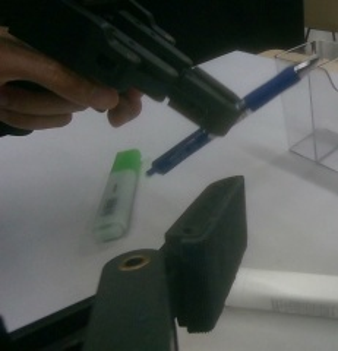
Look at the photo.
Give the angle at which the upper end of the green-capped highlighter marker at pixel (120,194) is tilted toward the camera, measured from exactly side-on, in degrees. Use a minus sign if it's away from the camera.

-51

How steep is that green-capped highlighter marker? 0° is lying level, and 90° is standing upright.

0°

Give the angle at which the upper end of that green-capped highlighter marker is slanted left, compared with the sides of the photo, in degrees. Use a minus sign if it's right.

-15

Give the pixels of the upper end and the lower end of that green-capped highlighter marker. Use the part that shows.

(132,148) and (107,242)

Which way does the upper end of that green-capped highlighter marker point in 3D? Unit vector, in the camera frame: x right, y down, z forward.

[0.05, -0.59, 0.81]

